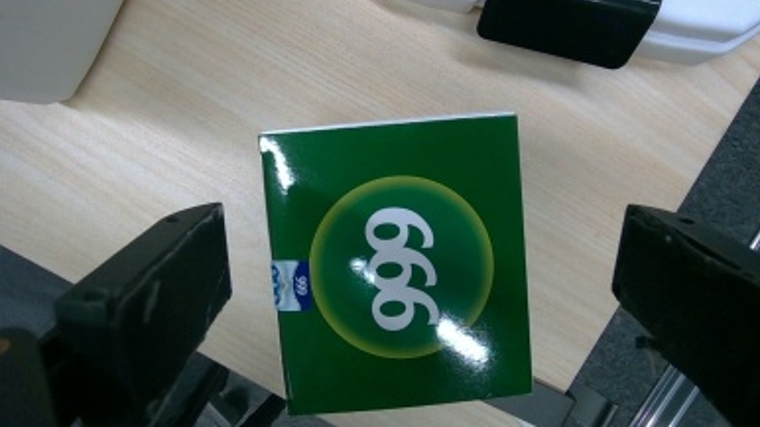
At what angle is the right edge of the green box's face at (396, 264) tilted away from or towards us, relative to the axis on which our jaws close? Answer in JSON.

{"direction": "away", "degrees": 1}

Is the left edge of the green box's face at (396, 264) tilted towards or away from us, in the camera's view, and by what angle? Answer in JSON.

{"direction": "towards", "degrees": 3}

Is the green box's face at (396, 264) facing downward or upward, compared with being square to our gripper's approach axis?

up

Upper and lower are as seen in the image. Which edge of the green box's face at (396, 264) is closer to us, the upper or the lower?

upper

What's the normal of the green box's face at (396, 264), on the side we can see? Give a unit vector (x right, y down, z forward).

x=0.01, y=0.12, z=-0.99

